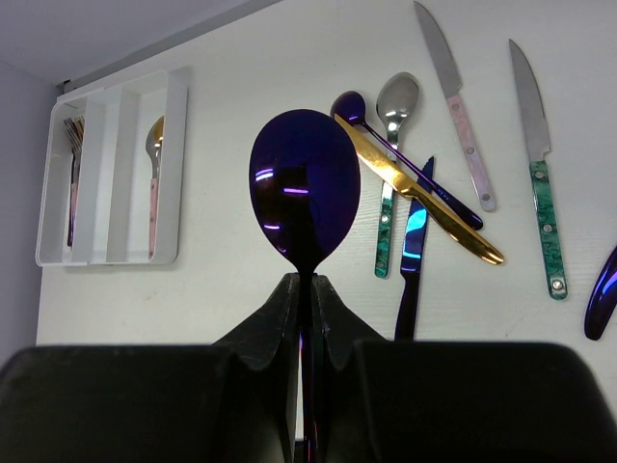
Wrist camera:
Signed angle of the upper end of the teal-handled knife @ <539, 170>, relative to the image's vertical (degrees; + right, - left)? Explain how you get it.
Ends: upper <518, 37>; lower <558, 299>
Result: -9
